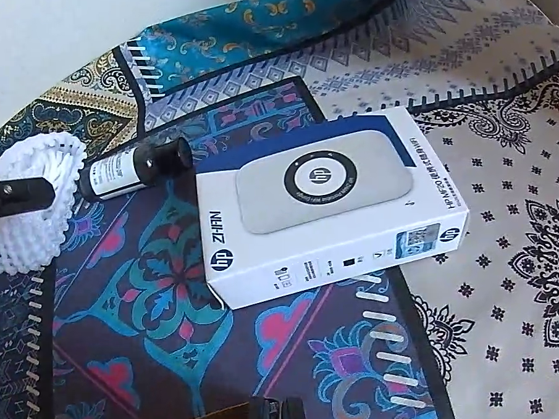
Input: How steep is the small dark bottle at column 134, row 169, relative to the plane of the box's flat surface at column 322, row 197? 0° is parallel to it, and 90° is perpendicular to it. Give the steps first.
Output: Ends: left column 79, row 190; right column 191, row 151
Axis, right to left (right, down, forward): (-0.98, 0.22, 0.03)
Other normal: (-0.23, -0.58, -0.78)
Result: 4 degrees.
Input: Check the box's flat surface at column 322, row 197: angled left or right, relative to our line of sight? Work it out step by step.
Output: Normal (right, down, forward): (-0.23, -0.58, -0.78)
Result: Left.
